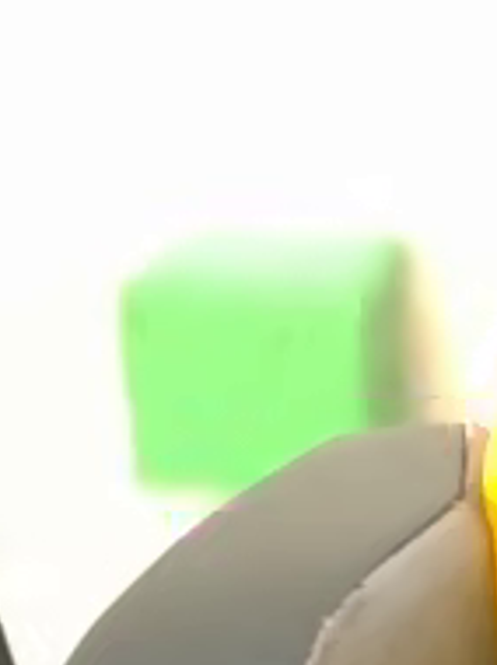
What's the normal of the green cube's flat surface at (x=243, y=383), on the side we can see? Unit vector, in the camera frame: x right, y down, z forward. [-0.29, 0.13, -0.95]
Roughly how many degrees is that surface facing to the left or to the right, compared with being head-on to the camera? left by 17 degrees
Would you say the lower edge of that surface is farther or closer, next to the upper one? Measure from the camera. farther
